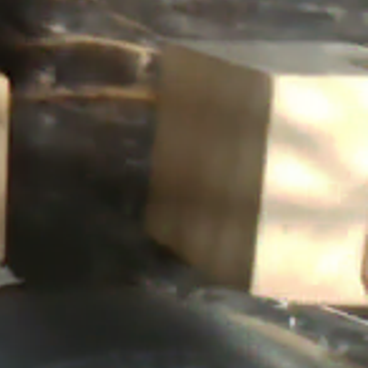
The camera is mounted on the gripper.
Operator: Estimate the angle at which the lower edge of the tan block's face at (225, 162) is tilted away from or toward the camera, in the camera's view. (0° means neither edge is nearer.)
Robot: 2 degrees away
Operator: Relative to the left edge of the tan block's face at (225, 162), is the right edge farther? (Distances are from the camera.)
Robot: no
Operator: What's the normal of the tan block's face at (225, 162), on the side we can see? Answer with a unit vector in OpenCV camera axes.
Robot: x=-0.88, y=0.02, z=-0.48
